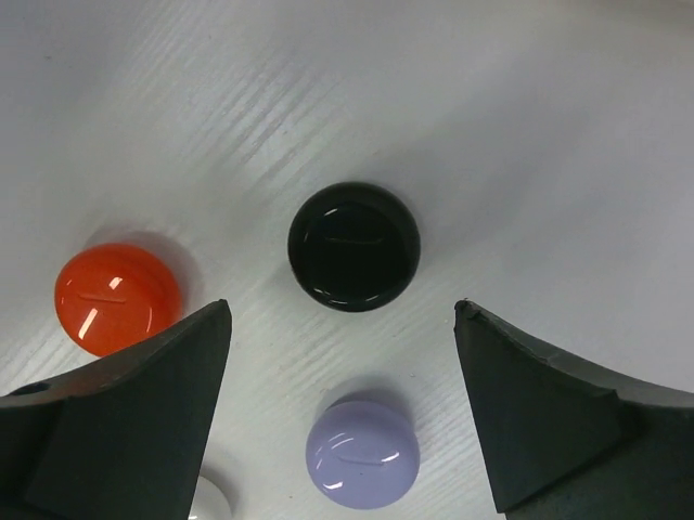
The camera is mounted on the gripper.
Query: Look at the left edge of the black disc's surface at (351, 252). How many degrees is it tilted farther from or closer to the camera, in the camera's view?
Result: 4° farther
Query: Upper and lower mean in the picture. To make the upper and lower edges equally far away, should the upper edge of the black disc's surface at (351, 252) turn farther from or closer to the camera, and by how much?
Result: Turn it 11° farther from the camera
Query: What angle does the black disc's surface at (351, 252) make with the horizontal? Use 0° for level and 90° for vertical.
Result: 3°
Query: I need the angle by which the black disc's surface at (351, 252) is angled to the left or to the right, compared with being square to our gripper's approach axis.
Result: 6° left
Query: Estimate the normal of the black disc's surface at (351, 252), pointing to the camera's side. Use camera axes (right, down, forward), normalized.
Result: [-0.08, 0.21, -0.98]
